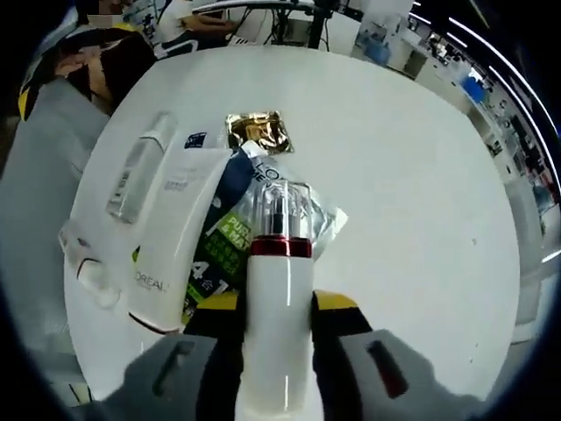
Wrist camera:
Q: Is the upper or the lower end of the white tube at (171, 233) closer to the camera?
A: lower
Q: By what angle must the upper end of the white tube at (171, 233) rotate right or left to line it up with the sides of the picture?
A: turn it left by 17°
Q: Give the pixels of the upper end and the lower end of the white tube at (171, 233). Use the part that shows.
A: (209, 139) and (152, 330)
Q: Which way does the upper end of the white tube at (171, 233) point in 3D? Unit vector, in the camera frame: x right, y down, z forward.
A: [0.09, -0.87, 0.48]
